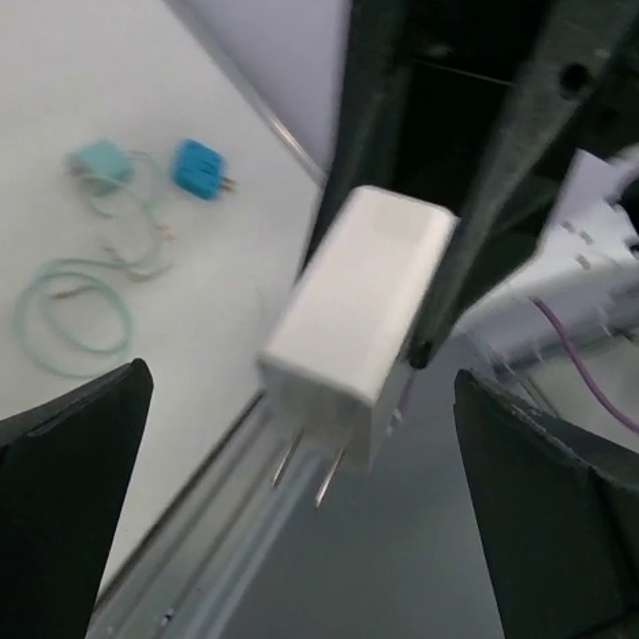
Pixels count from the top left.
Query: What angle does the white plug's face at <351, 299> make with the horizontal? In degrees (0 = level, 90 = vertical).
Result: 44°
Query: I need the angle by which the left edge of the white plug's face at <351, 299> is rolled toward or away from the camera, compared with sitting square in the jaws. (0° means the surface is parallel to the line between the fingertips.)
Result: 4° away from the camera
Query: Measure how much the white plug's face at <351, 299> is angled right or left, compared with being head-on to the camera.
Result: 2° left
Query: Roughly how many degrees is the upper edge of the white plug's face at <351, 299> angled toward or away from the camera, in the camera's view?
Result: 33° away from the camera
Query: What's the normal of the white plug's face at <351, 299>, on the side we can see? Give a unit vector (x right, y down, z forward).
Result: x=-0.08, y=-0.51, z=-0.86
